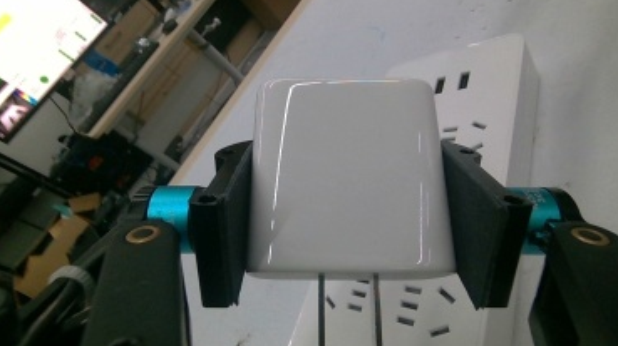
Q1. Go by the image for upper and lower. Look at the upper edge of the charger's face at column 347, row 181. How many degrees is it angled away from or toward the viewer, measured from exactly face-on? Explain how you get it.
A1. Normal (right, down, forward): (-0.05, -0.36, -0.93)
Result: away by 20 degrees

